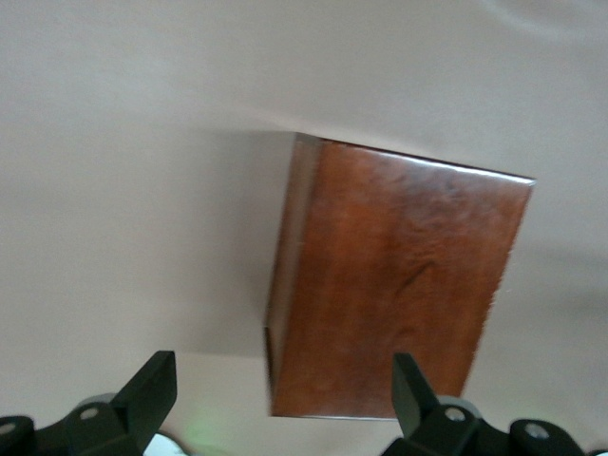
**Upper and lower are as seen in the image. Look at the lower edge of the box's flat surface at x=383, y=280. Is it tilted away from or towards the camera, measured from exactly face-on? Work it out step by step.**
Normal (right, down, forward): x=0.11, y=0.27, z=-0.96
Result: away from the camera

